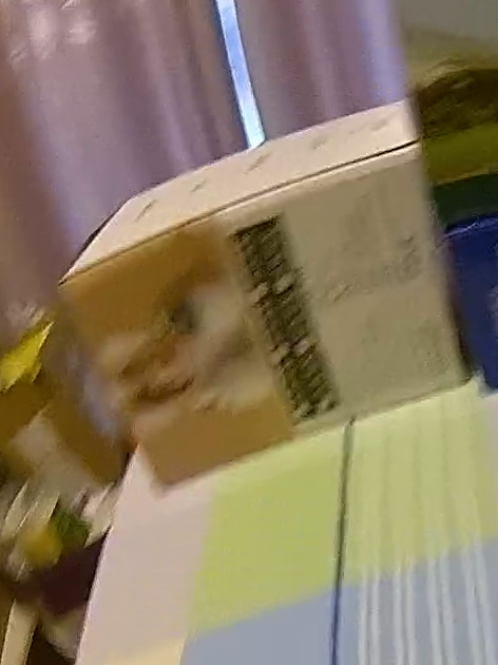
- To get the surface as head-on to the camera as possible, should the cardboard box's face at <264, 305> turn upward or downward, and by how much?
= turn it 22° up
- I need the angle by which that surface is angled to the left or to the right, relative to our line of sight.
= 5° left
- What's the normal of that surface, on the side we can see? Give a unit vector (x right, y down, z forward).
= x=-0.09, y=0.40, z=-0.91
